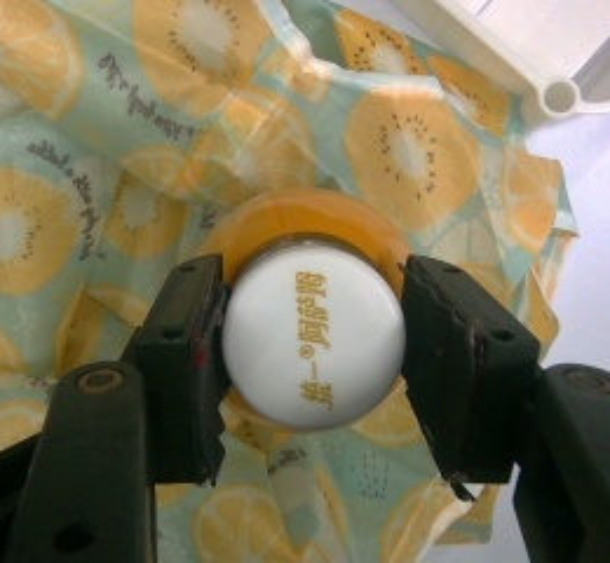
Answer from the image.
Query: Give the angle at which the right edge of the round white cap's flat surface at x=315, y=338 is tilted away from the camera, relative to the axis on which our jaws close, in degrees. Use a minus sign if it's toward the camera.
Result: -2
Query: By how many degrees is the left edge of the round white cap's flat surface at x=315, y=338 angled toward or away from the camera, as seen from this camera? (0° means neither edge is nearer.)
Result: 3° toward
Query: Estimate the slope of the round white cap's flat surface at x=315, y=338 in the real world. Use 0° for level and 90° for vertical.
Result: 1°
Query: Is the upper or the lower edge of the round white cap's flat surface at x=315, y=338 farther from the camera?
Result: lower
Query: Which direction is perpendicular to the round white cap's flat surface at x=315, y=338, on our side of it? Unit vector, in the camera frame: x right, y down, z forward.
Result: (0.04, 0.08, -1.00)
